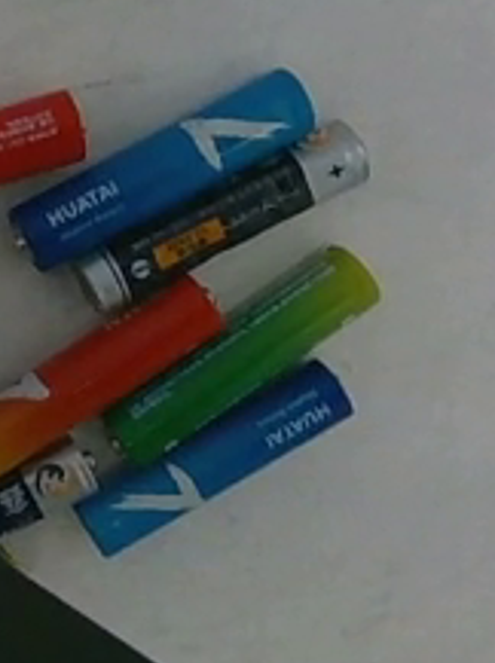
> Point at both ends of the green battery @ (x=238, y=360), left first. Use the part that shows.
(x=118, y=449) and (x=364, y=265)
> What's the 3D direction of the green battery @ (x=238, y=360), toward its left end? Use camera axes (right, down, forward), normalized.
(-0.77, 0.61, -0.18)
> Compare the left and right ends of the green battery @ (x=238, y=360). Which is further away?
right
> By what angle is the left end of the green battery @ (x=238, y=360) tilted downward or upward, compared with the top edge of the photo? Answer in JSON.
{"direction": "down", "degrees": 37}
